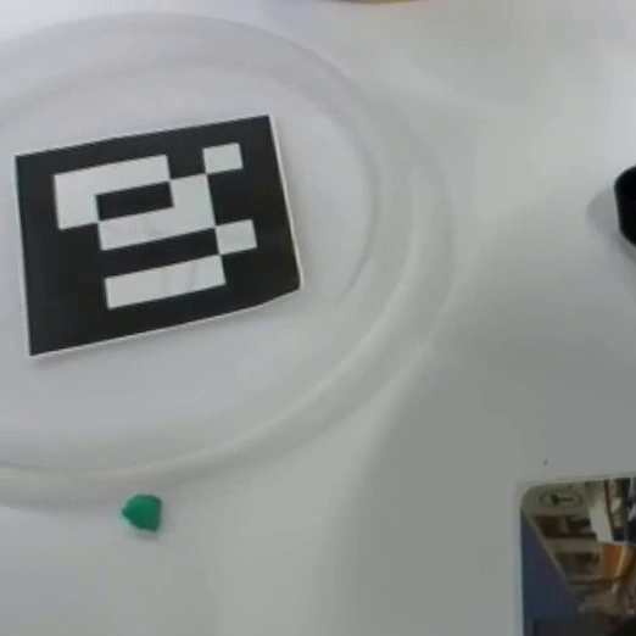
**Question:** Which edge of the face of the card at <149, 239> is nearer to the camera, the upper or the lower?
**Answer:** The lower edge

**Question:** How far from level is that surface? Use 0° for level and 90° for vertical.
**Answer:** 0 degrees

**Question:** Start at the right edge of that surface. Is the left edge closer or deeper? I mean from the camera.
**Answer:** Deeper

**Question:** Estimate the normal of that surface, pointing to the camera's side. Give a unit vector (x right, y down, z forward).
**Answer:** x=-0.32, y=-0.49, z=-0.81

